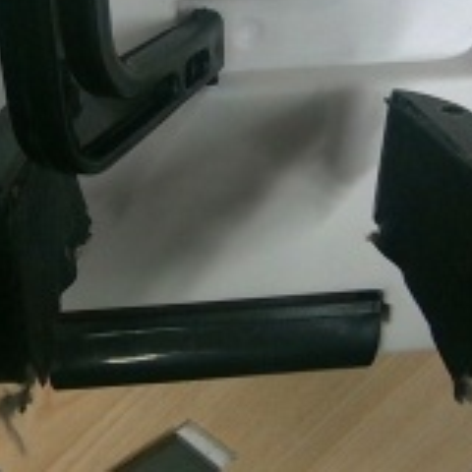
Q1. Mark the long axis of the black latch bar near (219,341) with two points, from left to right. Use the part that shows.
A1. (53,356) and (389,326)

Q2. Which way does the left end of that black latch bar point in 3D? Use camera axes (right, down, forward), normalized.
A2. (-0.99, 0.09, -0.11)

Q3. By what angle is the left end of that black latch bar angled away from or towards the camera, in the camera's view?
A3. 4 deg towards

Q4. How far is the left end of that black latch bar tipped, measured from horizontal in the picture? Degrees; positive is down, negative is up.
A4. 5

